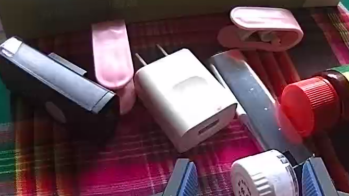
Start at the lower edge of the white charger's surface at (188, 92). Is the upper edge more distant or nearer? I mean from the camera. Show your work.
Normal (right, down, forward): x=0.07, y=-0.58, z=-0.81
Result: more distant

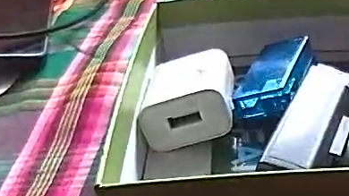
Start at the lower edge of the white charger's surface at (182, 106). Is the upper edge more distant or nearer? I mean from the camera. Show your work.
Normal (right, down, forward): x=-0.11, y=0.41, z=-0.90
Result: nearer

